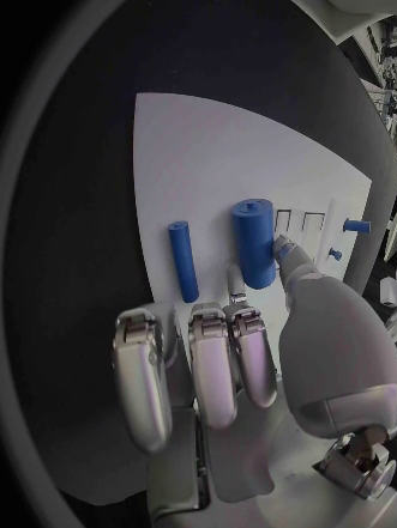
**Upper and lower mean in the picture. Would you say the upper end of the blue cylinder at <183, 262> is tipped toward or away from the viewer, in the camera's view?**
toward

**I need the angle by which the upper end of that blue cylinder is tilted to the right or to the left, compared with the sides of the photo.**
11 degrees left

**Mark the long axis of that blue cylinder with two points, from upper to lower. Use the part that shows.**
<177, 221> and <192, 301>

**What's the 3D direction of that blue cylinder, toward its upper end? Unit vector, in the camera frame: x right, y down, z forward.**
x=-0.19, y=-0.88, z=-0.43

